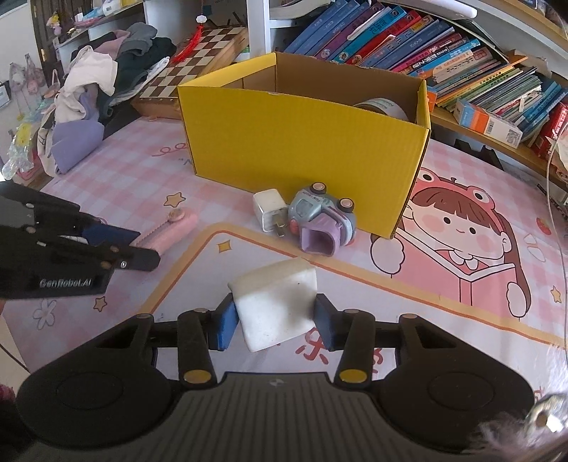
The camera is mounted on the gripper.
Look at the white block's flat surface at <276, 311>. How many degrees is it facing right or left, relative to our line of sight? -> right by 19 deg
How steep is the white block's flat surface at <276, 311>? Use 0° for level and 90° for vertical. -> 58 deg
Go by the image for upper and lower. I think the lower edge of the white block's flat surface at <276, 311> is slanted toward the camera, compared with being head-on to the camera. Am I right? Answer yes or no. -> no
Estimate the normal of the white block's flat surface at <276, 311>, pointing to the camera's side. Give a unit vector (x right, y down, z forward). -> x=0.31, y=0.23, z=-0.92
